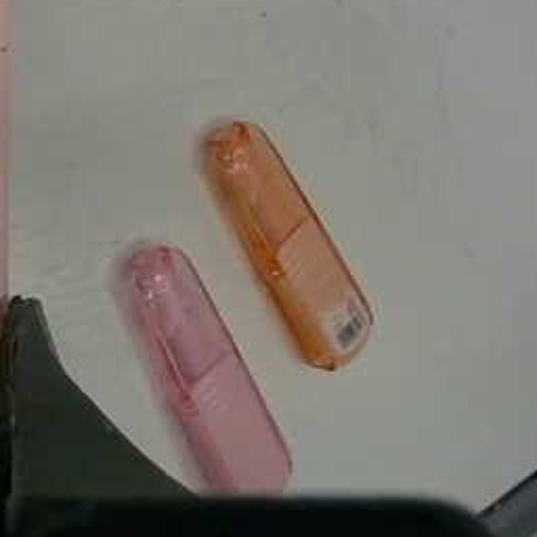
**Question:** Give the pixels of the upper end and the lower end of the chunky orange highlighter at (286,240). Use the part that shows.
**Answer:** (223,126) and (352,362)

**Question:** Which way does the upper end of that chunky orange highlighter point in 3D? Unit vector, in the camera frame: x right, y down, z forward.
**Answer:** (-0.43, -0.80, -0.43)

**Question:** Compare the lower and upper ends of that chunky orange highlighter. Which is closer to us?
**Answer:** Upper.

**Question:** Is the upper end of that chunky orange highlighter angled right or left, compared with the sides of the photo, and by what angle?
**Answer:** 29 degrees left.

